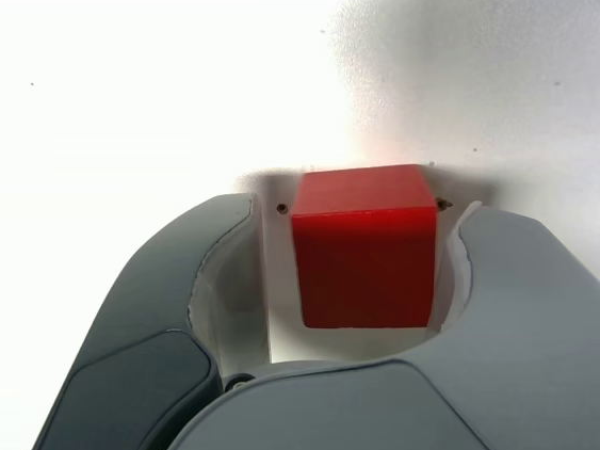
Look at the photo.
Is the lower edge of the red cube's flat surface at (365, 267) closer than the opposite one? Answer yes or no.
No.
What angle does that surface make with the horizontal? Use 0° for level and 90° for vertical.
1 deg.
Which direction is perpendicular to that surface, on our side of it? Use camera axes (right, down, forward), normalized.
(-0.08, 0.40, -0.91)
